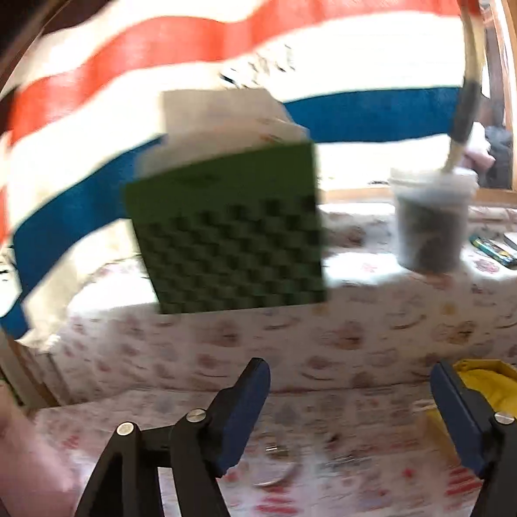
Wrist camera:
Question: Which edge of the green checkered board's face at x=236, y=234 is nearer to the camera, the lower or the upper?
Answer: the upper edge

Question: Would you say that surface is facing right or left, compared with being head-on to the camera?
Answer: left

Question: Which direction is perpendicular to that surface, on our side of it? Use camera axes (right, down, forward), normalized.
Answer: x=-0.20, y=0.42, z=-0.89

